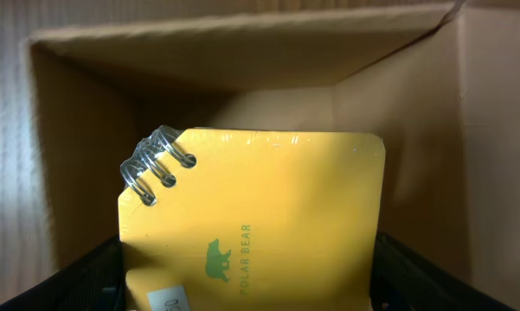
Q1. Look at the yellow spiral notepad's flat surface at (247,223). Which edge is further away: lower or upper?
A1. the lower edge

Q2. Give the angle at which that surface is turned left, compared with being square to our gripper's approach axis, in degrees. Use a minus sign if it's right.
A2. -3

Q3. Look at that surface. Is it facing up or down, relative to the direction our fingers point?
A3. up

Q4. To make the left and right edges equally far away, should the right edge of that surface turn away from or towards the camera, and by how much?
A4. turn it towards the camera by 3 deg

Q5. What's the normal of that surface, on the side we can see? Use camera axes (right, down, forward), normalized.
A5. (0.09, 0.12, -0.99)

